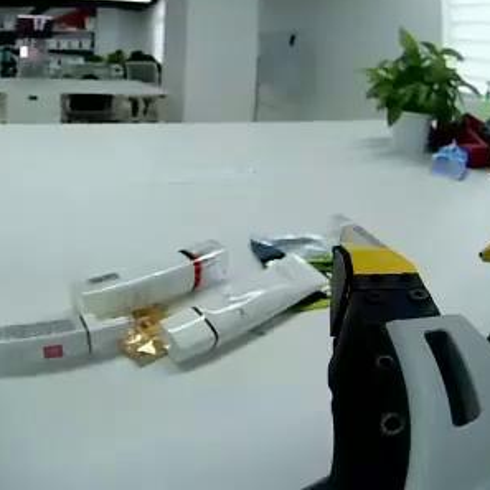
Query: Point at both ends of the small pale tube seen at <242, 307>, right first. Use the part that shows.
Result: <316, 262> and <164, 344>
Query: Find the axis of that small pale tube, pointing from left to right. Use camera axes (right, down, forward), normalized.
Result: x=0.67, y=-0.27, z=0.69
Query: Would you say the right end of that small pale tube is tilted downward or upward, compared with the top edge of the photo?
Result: upward
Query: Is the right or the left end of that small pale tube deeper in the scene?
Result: the right end
